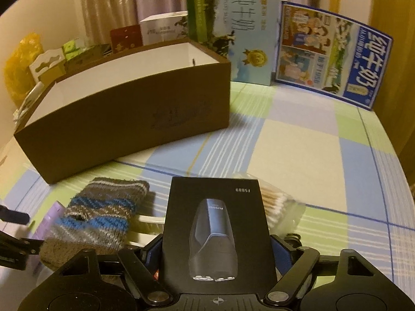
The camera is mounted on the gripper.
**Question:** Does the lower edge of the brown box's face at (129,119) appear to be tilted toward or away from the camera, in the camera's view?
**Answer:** away

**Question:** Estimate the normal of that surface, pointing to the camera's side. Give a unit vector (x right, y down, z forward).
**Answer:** (0.34, 0.64, -0.69)

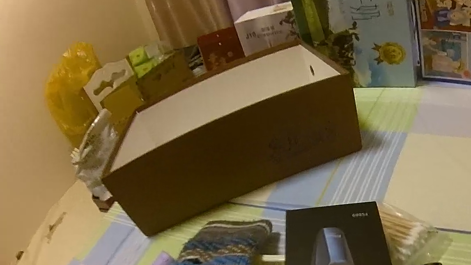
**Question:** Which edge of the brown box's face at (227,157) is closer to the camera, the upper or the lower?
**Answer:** upper

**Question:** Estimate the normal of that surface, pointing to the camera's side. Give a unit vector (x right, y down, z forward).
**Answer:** (0.09, 0.44, -0.89)

